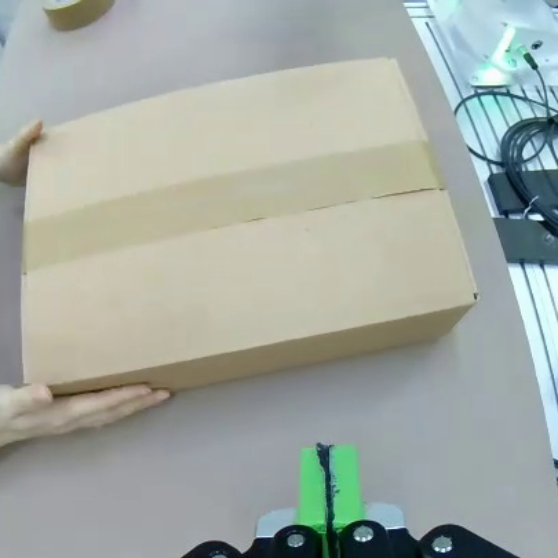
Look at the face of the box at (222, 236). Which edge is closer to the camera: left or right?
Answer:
right
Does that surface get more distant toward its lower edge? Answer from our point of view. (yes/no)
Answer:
no
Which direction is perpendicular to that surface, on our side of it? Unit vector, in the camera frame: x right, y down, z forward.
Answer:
[-0.07, -0.36, -0.93]
